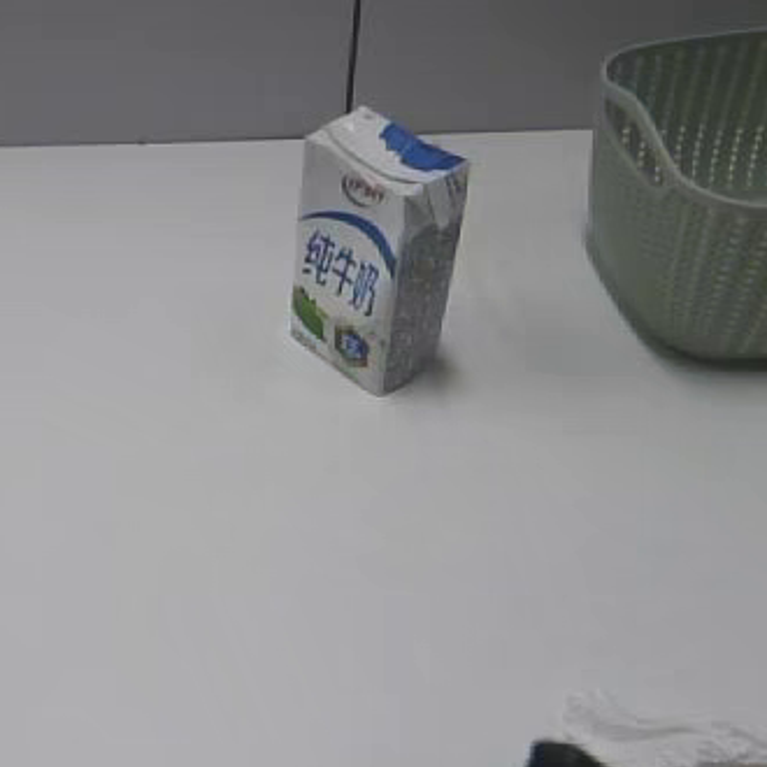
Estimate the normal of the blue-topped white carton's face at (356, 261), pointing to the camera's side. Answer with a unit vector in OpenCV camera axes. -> (-0.69, 0.36, -0.63)
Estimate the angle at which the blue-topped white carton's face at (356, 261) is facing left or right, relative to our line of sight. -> 47 deg left
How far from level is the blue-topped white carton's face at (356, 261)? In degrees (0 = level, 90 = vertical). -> 86 deg
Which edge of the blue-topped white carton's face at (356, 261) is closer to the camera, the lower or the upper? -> upper
